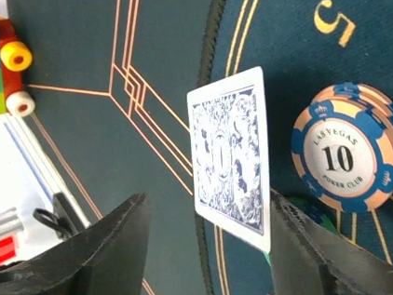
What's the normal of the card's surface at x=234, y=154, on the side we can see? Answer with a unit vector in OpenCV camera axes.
x=-0.91, y=0.11, z=-0.39
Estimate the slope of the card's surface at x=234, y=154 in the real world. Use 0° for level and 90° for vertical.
16°.
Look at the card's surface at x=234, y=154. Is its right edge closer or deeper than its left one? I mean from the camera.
Closer.
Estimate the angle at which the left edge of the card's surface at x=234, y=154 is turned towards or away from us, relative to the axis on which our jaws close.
64° away.
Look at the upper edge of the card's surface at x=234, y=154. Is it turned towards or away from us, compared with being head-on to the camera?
Towards.
